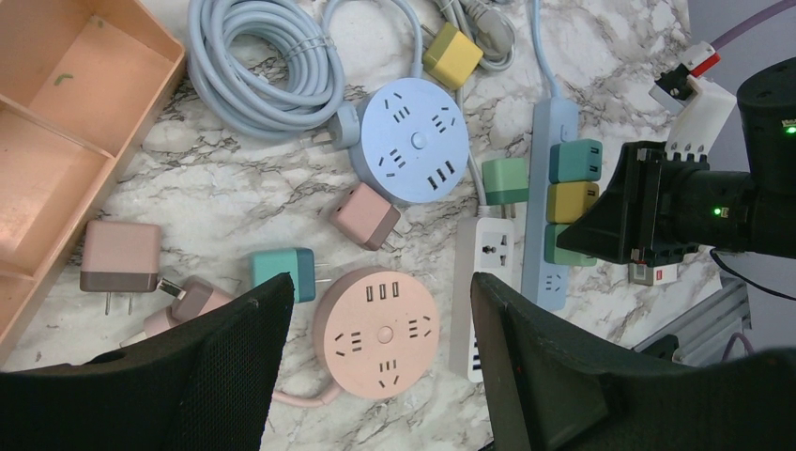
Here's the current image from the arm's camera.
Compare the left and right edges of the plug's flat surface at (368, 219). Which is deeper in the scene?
The right edge.

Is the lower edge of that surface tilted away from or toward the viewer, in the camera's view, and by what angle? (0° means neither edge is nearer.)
0°.

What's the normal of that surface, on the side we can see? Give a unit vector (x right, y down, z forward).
(0.43, 0.01, -0.90)

